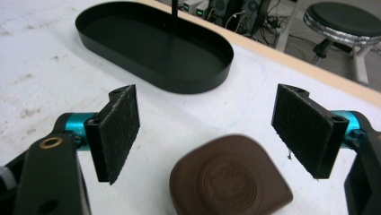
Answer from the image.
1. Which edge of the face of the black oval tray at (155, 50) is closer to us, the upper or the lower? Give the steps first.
Normal (right, down, forward): x=0.07, y=-0.63, z=-0.77
Result: lower
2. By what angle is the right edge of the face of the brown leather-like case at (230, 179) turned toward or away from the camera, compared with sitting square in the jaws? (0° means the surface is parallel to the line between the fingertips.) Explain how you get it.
Normal (right, down, forward): x=0.06, y=-0.63, z=-0.77
Line between the fingertips: x=1.00, y=0.01, z=0.01
Result: 3 degrees away
